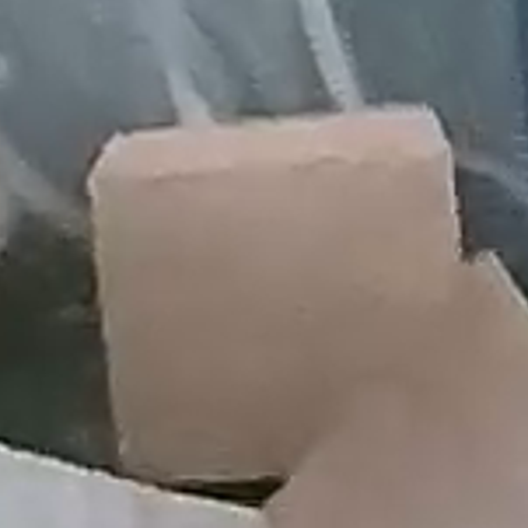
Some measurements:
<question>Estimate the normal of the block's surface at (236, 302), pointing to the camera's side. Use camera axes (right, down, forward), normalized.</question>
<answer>x=-0.21, y=0.09, z=-0.97</answer>
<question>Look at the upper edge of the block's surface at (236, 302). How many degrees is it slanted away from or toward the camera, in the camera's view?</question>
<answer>toward by 6°</answer>
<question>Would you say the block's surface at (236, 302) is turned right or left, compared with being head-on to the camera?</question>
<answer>left</answer>
